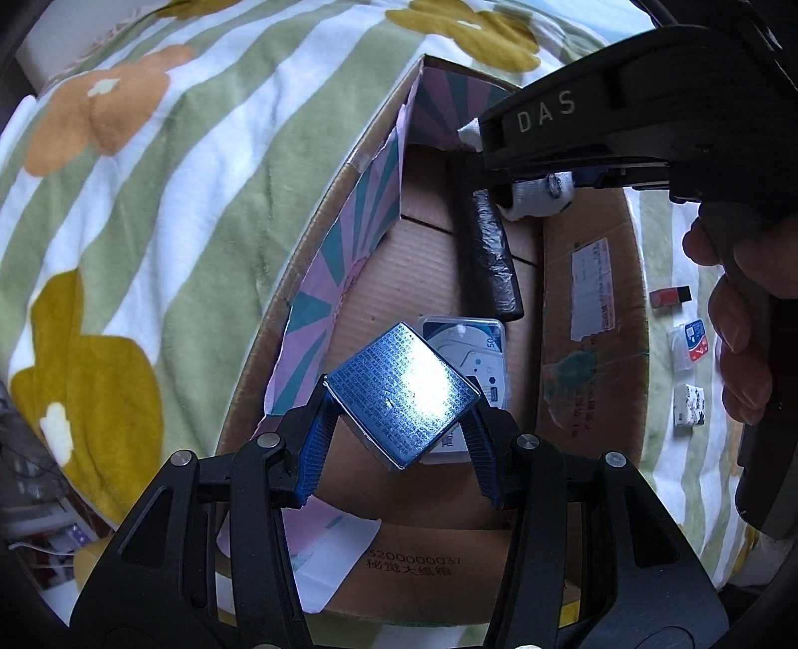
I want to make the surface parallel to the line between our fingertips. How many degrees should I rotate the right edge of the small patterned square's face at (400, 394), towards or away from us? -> Turn it 1 degree away from us
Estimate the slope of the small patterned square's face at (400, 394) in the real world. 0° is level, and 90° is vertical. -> 20 degrees
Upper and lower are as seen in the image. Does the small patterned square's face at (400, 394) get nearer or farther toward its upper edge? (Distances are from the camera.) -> Farther
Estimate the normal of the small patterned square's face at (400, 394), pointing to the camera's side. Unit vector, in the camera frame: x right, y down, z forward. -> x=-0.01, y=-0.48, z=-0.88
